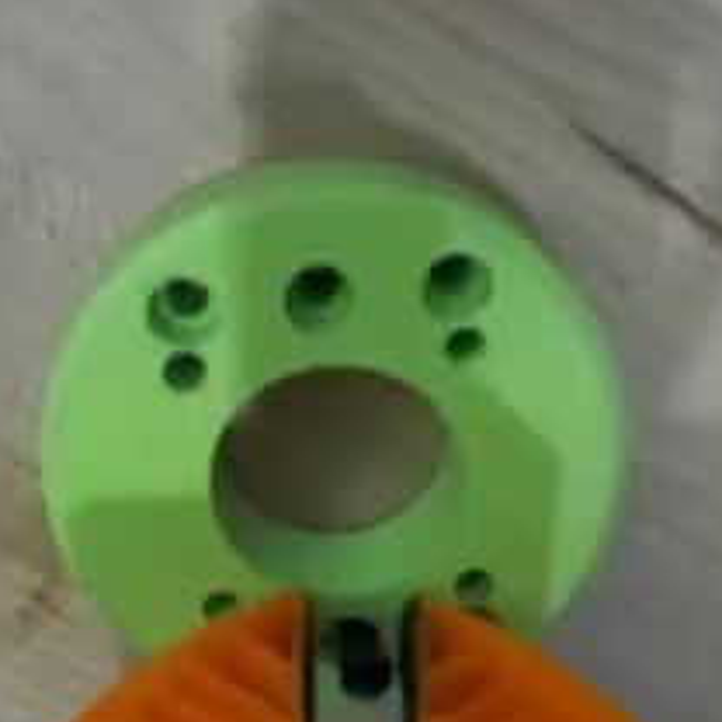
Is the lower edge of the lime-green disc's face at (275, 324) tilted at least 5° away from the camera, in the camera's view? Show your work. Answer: Normal (right, down, forward): (0.05, 0.36, -0.93)
Result: yes
